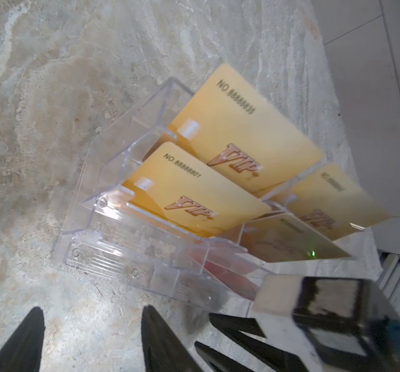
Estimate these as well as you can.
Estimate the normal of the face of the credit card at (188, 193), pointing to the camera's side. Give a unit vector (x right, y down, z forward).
(0.23, 0.74, -0.63)

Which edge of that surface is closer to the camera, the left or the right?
Left

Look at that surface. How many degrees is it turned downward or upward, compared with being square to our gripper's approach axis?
24 degrees down

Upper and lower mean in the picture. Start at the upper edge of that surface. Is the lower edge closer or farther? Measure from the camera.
Farther

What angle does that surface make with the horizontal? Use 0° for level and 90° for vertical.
58 degrees

